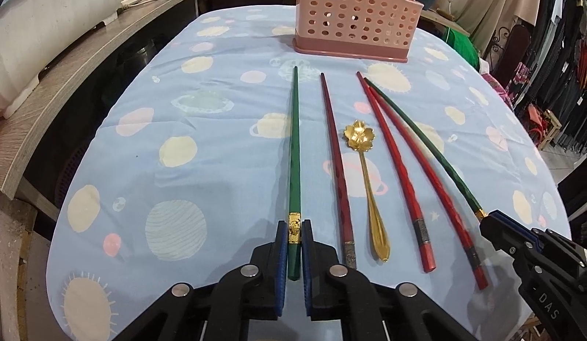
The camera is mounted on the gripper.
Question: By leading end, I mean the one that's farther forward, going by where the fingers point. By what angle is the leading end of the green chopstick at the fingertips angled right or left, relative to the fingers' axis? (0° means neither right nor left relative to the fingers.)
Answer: 1 degree right

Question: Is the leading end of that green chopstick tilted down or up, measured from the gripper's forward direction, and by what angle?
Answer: 33 degrees up

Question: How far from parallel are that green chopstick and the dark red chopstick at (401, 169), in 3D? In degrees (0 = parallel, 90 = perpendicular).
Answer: 6 degrees

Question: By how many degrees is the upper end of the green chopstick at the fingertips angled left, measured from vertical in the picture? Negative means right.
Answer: 0

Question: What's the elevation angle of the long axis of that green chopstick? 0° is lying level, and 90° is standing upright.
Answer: 6 degrees

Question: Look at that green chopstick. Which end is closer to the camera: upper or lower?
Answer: lower

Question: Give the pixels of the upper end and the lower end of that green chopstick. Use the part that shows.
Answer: (295, 66) and (294, 280)

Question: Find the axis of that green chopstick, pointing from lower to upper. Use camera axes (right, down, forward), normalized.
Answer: [0.01, -0.75, 0.66]

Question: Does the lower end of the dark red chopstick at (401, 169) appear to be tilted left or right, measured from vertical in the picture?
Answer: right

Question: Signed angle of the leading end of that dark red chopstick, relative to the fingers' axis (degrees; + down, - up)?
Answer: -38

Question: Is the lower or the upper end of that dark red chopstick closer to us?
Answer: lower

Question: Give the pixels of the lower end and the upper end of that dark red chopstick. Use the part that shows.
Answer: (430, 271) and (357, 72)

